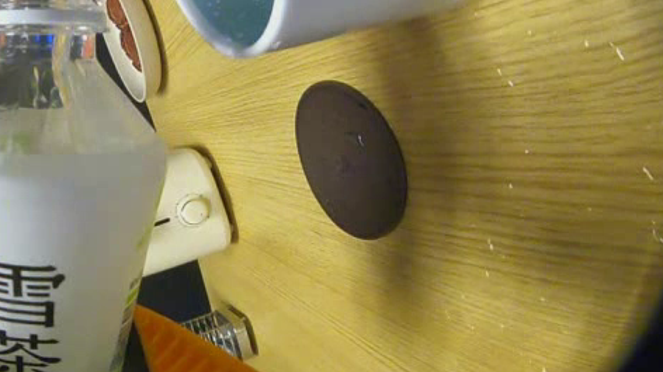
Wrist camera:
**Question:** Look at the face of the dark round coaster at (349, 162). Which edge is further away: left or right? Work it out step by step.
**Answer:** Normal (right, down, forward): [-0.78, 0.33, -0.52]
Result: Left.

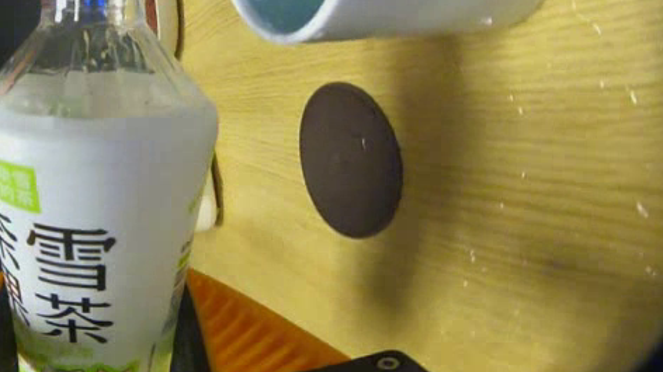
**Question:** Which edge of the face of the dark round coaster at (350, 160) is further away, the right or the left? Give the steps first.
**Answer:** Normal (right, down, forward): [-0.81, 0.22, -0.55]
Result: Left.

